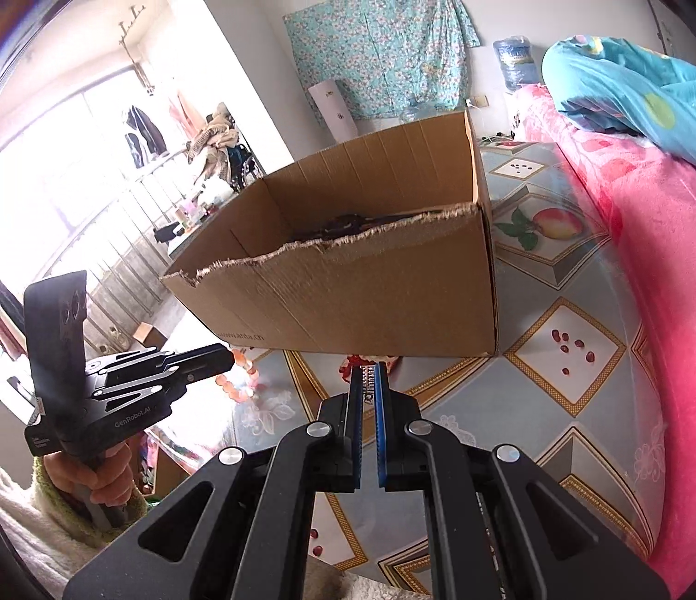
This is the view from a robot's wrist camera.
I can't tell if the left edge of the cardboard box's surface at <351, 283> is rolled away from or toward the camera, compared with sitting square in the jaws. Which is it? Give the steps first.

Normal (right, down, forward): [-0.30, 0.76, -0.58]
Line between the fingertips: [1.00, 0.00, -0.06]
Result: away from the camera

